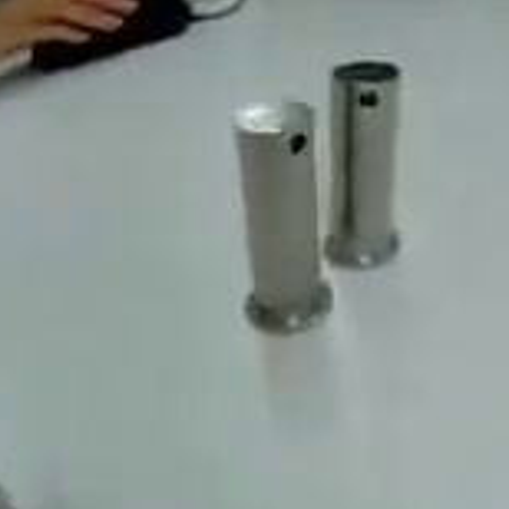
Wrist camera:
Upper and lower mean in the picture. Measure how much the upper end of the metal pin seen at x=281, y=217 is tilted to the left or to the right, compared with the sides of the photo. 4° left
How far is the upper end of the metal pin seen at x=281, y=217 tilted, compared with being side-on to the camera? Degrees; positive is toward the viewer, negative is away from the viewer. 33
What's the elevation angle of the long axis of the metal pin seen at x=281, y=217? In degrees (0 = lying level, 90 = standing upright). 90°
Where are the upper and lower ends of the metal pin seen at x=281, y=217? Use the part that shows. x=274, y=103 and x=292, y=332
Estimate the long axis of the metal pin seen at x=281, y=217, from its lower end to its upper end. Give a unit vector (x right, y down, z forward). x=-0.13, y=-0.81, z=-0.57
